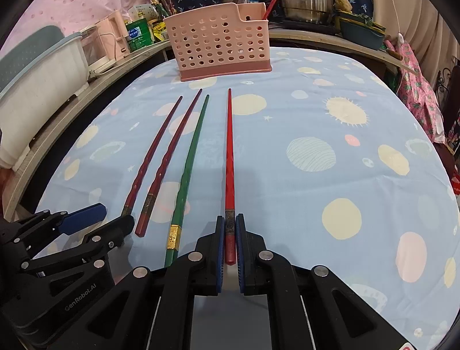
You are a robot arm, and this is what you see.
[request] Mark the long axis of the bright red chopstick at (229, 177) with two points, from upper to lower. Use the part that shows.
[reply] (229, 89) and (230, 265)
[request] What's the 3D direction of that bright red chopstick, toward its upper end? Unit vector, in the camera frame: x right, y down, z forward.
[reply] (0.00, -0.79, 0.61)
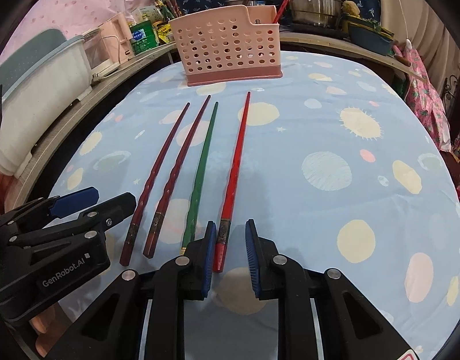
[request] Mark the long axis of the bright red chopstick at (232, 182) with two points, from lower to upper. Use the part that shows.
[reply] (216, 272) and (249, 91)
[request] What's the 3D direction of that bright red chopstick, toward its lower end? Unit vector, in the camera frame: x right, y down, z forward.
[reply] (-0.16, 0.80, -0.57)
